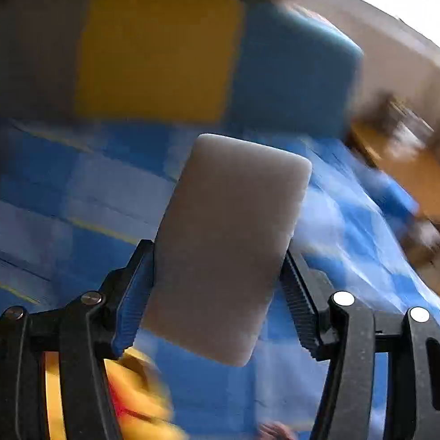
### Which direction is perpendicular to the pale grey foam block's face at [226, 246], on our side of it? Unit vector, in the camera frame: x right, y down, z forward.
(-0.17, -0.22, -0.96)

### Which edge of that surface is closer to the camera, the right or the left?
The right edge

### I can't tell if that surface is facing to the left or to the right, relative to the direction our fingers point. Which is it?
To the left

